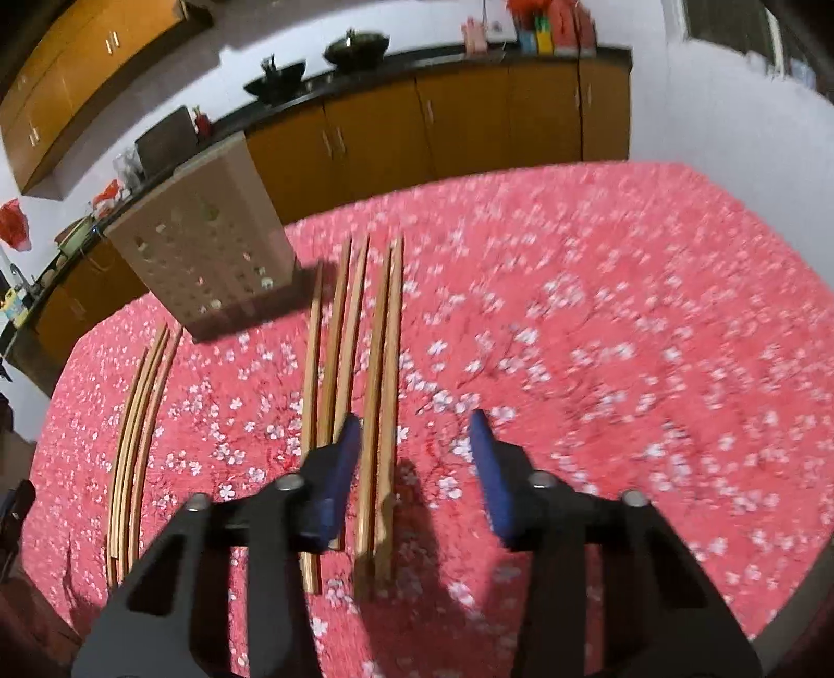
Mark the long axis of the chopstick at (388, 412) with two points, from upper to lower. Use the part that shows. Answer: (400, 235) and (382, 586)
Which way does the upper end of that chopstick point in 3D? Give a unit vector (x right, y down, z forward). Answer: (0.00, -0.77, 0.64)
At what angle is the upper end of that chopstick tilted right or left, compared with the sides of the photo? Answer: right by 3°
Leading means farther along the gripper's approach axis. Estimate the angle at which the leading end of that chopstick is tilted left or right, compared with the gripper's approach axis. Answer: 0°
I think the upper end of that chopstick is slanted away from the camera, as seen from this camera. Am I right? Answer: yes
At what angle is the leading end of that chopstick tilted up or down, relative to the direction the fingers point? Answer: up by 35°
